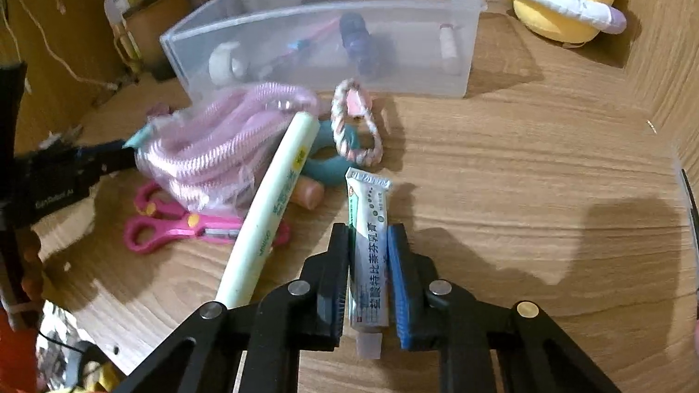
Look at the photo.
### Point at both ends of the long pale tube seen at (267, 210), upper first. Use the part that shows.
(310, 112) and (231, 309)

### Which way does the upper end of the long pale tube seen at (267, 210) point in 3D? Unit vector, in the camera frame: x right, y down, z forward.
x=0.30, y=-0.90, z=0.32

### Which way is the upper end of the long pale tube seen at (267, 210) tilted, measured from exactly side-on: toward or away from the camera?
away

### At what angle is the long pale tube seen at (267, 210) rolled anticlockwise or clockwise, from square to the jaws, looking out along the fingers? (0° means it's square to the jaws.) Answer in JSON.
{"direction": "clockwise", "degrees": 21}

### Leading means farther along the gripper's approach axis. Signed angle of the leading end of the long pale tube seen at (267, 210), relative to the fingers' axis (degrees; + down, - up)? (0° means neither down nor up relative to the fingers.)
-48

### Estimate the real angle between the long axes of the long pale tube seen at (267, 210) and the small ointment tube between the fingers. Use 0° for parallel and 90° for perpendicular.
18°

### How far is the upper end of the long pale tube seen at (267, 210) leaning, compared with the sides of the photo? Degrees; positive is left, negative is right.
-22

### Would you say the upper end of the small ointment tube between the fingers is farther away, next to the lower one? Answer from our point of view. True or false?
true

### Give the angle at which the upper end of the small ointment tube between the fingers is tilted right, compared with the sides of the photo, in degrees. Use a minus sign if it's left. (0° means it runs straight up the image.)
-2

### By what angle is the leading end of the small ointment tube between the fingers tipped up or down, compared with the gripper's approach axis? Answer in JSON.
{"direction": "up", "degrees": 43}

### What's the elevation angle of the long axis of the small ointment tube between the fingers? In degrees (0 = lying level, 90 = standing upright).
9°

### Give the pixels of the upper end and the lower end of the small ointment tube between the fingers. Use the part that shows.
(366, 167) and (371, 341)

